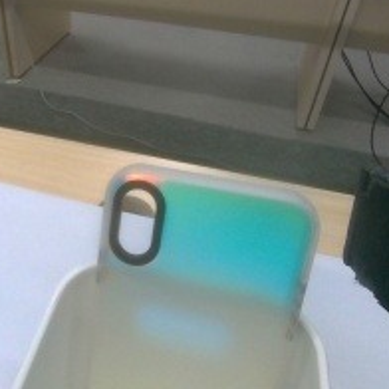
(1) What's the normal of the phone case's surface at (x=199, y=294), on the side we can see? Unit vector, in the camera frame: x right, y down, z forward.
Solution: [-0.09, 0.51, -0.86]
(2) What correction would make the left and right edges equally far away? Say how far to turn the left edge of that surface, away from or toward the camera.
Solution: turn it toward the camera by 8°
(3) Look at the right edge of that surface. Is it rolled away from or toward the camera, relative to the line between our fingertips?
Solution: toward the camera
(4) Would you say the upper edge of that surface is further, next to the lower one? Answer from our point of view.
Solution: no
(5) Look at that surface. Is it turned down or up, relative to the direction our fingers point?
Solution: down
